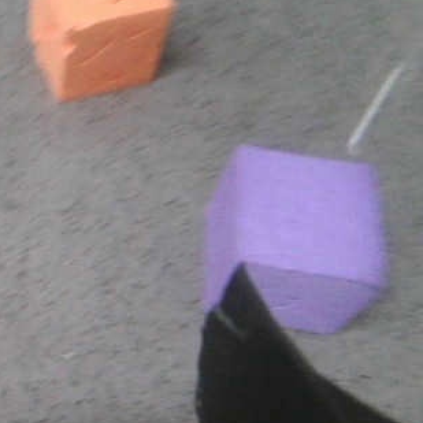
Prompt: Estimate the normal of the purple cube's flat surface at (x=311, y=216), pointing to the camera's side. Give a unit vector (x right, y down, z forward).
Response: [0.25, -0.50, -0.83]

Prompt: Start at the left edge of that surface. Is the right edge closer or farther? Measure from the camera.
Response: Farther.

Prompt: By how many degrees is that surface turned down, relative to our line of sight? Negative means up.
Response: -32

